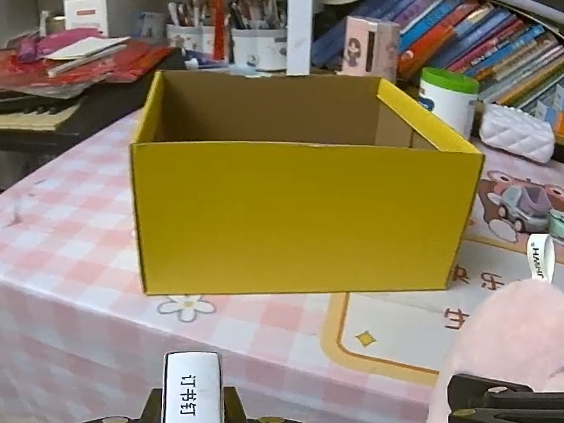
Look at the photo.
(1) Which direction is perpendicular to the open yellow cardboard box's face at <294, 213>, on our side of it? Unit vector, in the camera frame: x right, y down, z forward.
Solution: (0.15, 0.50, -0.85)
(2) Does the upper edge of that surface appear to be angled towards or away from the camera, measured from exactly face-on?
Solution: towards
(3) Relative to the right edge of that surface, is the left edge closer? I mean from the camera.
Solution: yep
